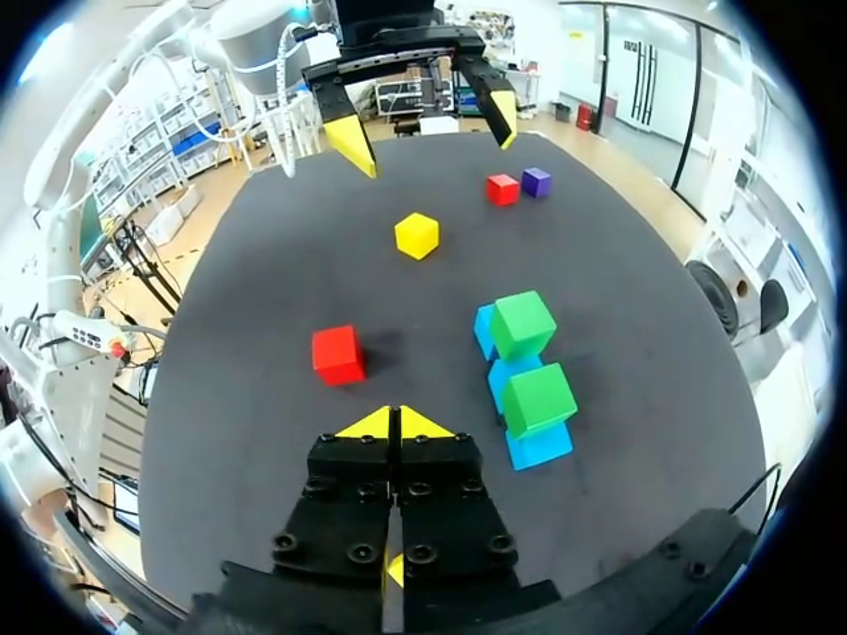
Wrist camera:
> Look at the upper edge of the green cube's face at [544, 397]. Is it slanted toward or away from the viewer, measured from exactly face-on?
Away.
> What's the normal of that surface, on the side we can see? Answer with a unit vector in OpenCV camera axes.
[-0.04, -0.57, -0.82]
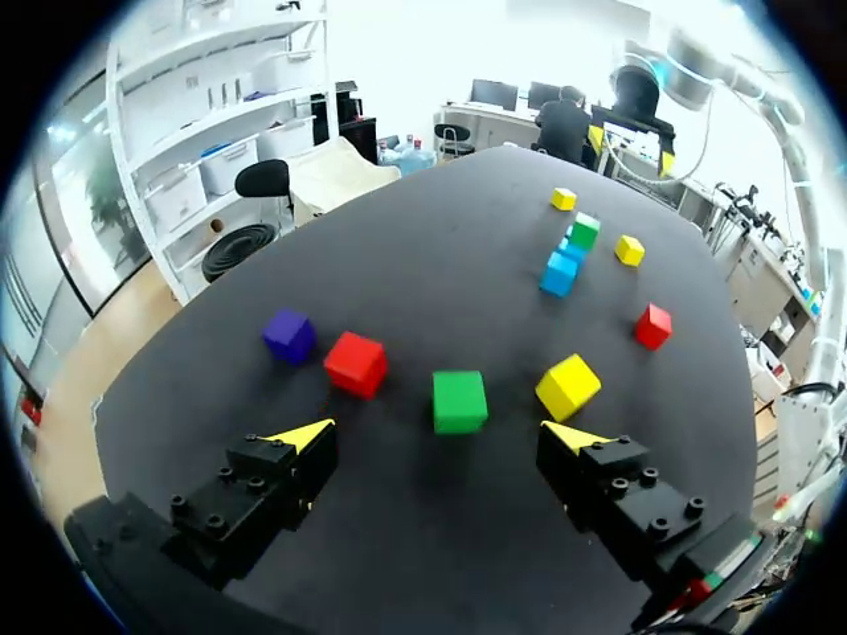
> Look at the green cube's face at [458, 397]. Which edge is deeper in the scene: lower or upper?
Upper.
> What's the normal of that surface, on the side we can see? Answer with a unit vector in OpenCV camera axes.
[0.00, -0.67, -0.74]
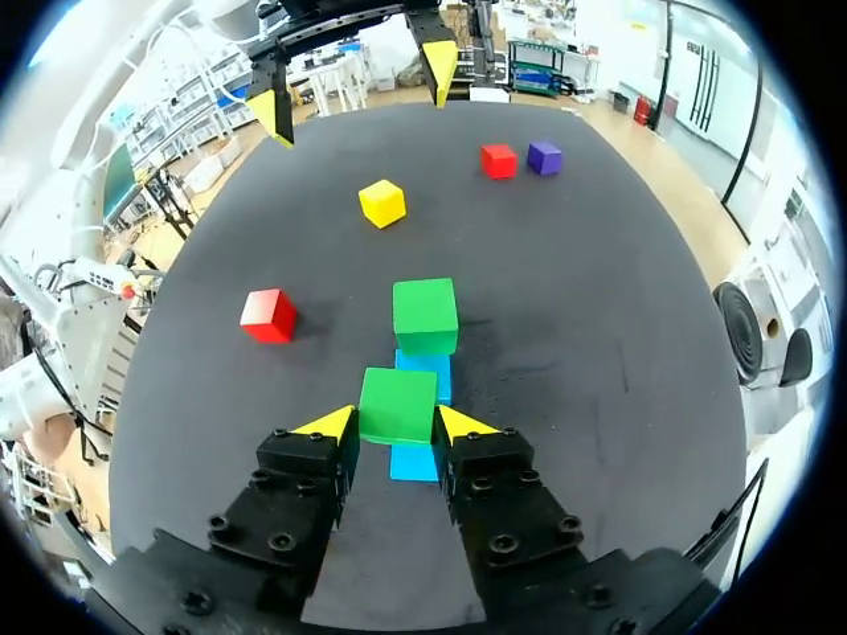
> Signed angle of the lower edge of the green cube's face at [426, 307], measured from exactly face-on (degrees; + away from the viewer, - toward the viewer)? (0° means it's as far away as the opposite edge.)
-30
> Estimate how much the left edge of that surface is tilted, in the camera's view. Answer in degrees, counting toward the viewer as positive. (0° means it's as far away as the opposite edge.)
-4
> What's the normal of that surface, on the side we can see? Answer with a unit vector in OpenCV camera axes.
[-0.06, -0.47, -0.88]
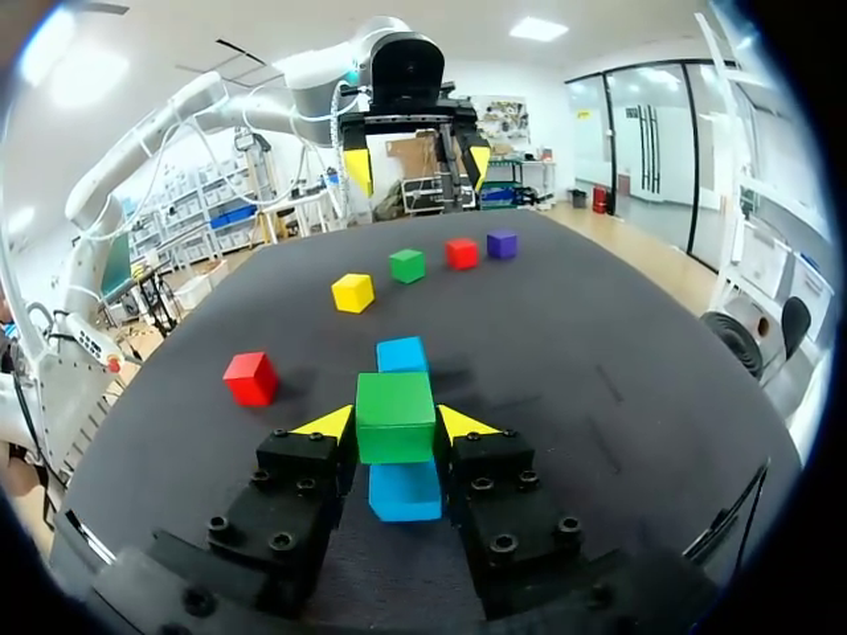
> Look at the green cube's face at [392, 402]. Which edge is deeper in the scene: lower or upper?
Upper.
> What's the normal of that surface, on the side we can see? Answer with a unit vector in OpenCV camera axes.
[0.02, -0.88, -0.48]
